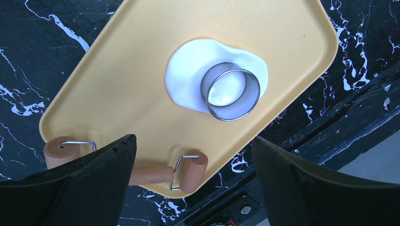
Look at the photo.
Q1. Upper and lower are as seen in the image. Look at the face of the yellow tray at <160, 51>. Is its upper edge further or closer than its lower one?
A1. Closer.

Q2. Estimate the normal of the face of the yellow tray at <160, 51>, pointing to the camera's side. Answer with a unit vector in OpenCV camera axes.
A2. (0.24, 0.47, -0.85)

